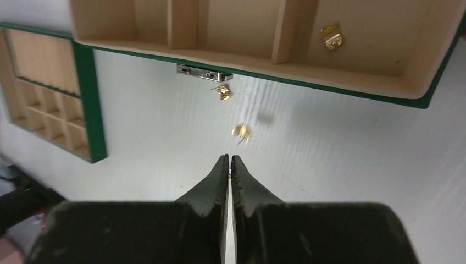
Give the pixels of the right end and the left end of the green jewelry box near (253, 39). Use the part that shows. (451, 56) and (72, 24)
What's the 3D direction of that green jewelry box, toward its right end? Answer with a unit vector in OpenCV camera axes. [0.90, 0.23, -0.37]
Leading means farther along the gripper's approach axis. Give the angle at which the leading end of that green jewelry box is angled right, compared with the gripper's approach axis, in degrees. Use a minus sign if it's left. -65
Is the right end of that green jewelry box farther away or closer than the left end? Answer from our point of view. Closer
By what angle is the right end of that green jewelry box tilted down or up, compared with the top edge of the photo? Down by 5 deg
